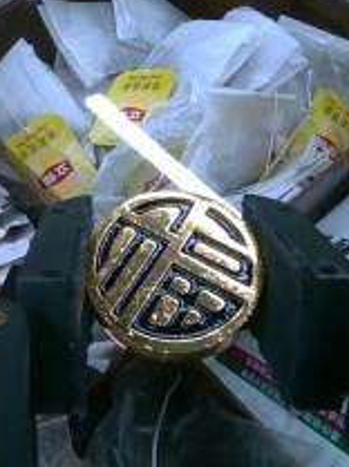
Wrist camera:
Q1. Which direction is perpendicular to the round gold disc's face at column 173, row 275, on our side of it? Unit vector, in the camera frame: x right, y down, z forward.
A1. [0.01, -0.41, -0.91]

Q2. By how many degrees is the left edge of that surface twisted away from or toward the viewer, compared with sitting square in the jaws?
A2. away from the viewer by 5 deg

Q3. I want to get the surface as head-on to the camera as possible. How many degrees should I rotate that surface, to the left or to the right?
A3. 0 deg

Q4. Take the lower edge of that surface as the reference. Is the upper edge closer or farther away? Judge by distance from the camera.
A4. farther away

